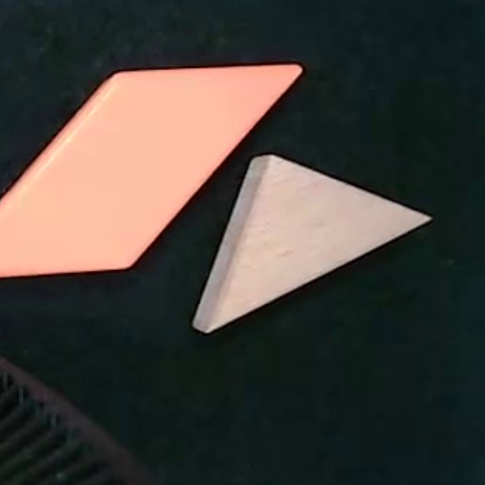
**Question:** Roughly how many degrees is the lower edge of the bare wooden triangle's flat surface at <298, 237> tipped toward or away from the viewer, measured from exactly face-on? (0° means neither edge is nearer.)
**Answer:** 4° away.

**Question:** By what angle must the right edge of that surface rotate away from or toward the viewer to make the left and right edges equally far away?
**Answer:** Turn it 26° toward the viewer.

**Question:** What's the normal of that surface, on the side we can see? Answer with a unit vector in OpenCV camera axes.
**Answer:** [0.38, 0.07, -0.92]

